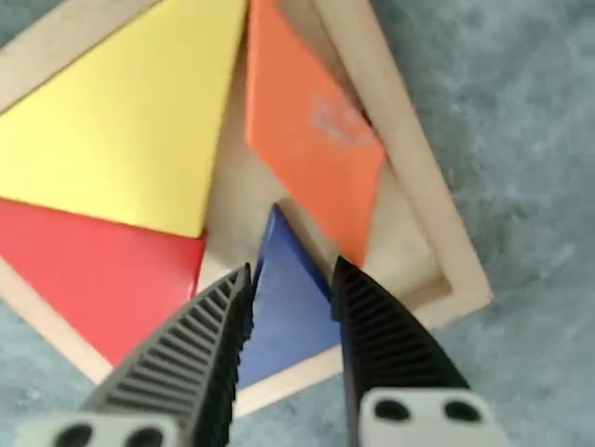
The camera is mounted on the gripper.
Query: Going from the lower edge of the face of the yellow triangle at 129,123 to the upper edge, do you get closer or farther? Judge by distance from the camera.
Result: Closer.
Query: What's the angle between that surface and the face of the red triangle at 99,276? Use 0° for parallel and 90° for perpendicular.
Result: 2 degrees.
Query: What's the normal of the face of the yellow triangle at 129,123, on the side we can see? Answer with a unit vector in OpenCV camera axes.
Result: [0.03, 0.40, -0.92]
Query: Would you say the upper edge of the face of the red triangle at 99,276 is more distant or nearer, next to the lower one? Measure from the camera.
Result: Nearer.
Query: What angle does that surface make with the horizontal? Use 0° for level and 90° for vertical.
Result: 0 degrees.
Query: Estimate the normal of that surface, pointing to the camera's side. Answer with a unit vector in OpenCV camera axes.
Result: [0.04, 0.43, -0.90]
